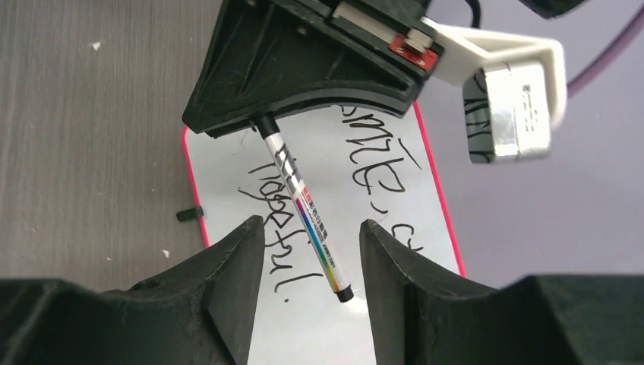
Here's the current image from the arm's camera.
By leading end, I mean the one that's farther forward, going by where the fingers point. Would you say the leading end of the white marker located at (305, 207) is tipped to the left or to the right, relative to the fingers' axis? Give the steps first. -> Ends: upper (264, 115); lower (347, 301)
Axis, lower to upper (right, down, forward): (-0.41, -0.91, 0.03)
Fingers: (-0.01, -0.76, 0.65)
Result: Left.
